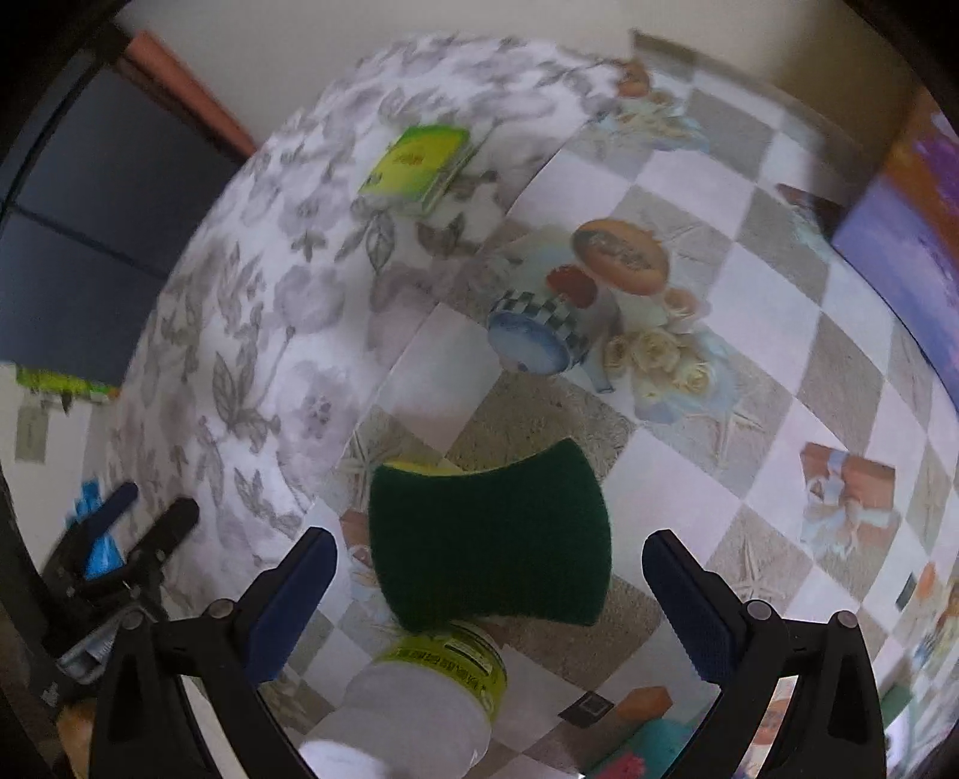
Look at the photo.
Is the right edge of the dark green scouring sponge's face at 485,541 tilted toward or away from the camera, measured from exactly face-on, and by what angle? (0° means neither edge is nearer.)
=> Toward by 13 deg
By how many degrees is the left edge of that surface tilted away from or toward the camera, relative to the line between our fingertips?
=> Away by 13 deg
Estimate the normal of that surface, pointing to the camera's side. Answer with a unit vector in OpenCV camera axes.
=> x=-0.24, y=-0.15, z=-0.96
